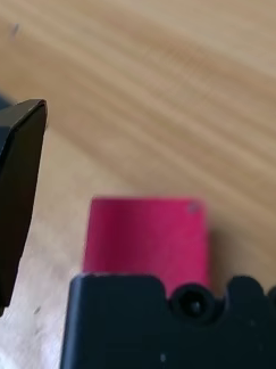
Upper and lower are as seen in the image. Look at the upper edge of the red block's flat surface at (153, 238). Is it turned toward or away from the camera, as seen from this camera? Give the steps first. Normal (right, down, forward): [-0.12, -0.34, -0.93]
Result: away from the camera
